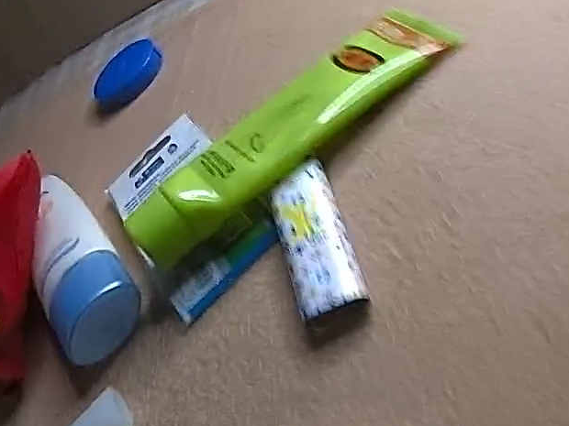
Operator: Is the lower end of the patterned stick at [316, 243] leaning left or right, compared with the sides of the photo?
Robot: right
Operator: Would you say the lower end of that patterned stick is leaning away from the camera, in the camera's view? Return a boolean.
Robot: false
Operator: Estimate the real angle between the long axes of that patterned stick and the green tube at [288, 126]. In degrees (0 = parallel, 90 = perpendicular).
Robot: 64 degrees
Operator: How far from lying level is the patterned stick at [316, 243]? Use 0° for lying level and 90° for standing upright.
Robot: 1 degree
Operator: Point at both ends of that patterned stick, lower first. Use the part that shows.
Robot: [340, 322] and [293, 164]
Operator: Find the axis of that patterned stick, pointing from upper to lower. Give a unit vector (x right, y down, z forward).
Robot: [0.19, 0.72, -0.67]
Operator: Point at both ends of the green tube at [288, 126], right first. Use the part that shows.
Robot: [443, 15] and [142, 251]
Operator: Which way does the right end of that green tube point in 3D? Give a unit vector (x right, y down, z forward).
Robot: [0.74, -0.65, 0.17]
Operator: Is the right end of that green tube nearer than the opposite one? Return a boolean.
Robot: false
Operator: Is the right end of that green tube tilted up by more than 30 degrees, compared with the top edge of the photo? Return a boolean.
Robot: true
